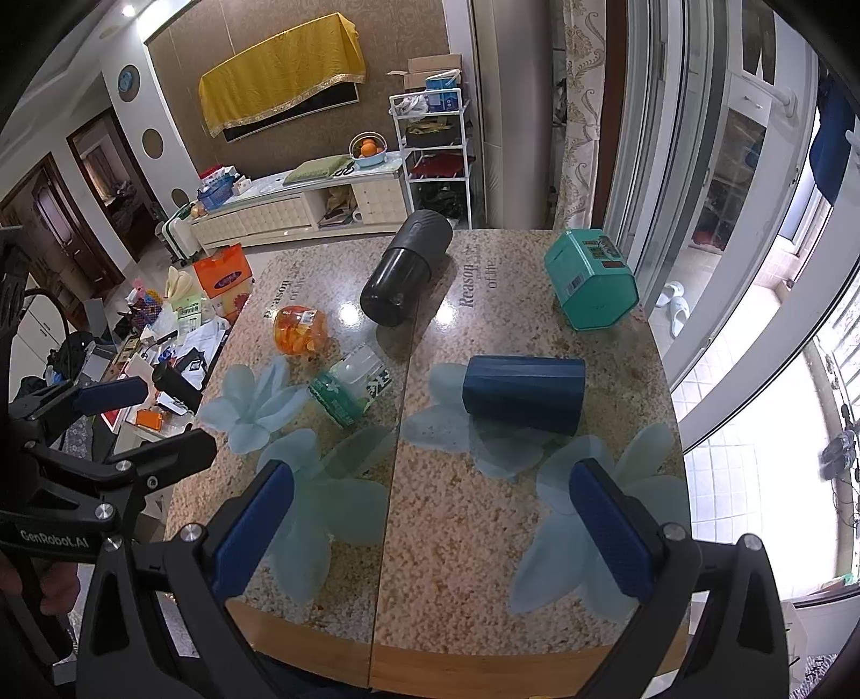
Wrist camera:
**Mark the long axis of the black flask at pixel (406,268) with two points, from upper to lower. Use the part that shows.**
(442,215) and (372,322)

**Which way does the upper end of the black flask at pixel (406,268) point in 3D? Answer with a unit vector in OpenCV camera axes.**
[0.42, -0.82, 0.40]

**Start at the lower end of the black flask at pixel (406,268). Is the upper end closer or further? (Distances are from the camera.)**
Further.

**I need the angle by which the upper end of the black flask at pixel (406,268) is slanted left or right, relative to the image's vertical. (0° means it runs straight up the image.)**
Right by 33°.

